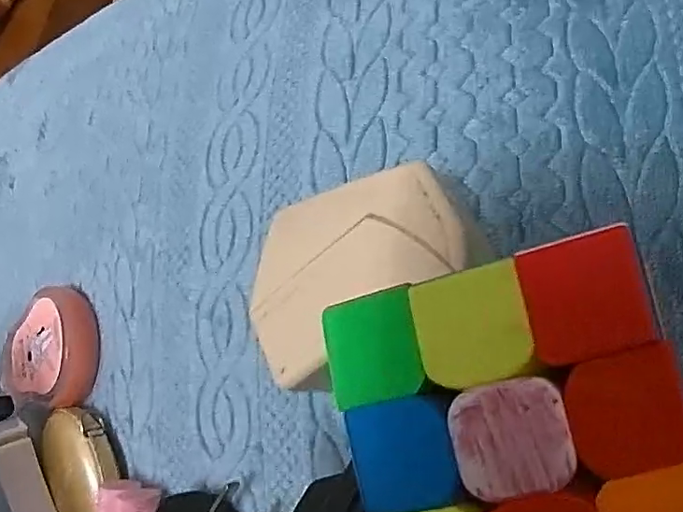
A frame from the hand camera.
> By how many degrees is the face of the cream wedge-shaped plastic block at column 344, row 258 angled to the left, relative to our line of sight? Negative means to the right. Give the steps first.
Normal (right, down, forward): (-0.58, -0.22, -0.78)
Result: 36
